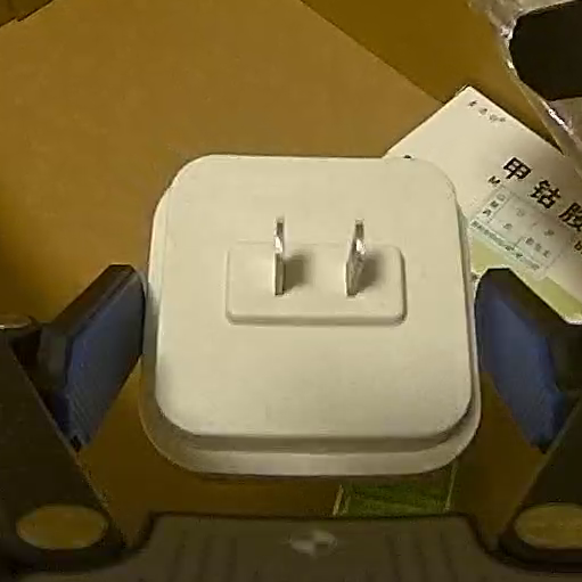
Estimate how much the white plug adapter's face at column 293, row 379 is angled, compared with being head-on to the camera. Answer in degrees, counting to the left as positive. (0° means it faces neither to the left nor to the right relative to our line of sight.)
3
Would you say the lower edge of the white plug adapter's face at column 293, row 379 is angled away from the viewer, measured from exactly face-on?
No
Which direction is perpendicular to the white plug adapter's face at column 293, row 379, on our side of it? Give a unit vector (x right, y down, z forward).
[-0.06, -0.39, -0.92]
